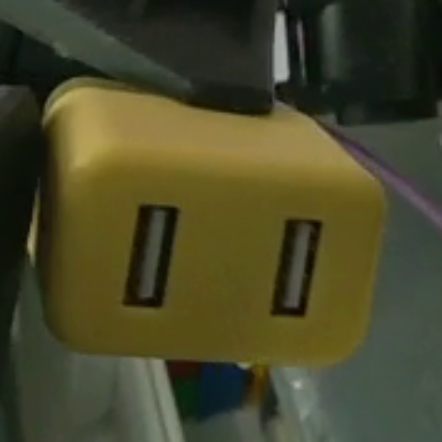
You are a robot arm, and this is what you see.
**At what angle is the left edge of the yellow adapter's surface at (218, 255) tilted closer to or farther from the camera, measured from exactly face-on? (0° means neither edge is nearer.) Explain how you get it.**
Normal (right, down, forward): x=0.08, y=0.29, z=-0.95
Result: Closer by 5°.

